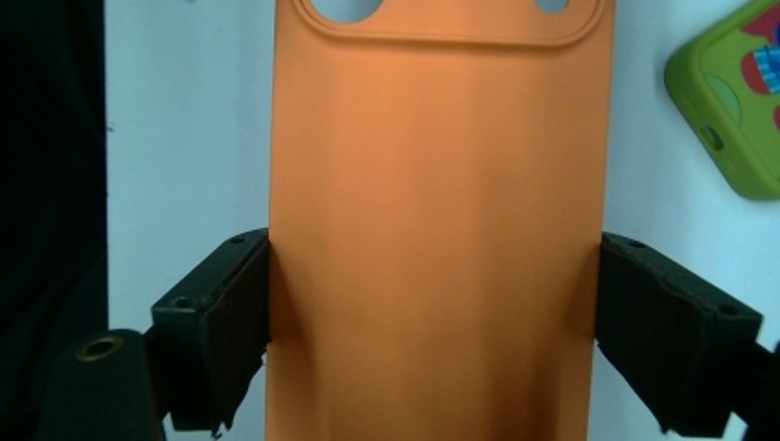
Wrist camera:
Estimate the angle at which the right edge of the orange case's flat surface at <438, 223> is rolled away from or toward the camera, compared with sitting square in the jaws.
away from the camera by 1°
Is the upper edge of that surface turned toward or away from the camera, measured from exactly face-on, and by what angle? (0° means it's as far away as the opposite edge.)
toward the camera by 3°
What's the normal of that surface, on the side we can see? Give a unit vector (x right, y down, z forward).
[0.02, 0.04, -1.00]
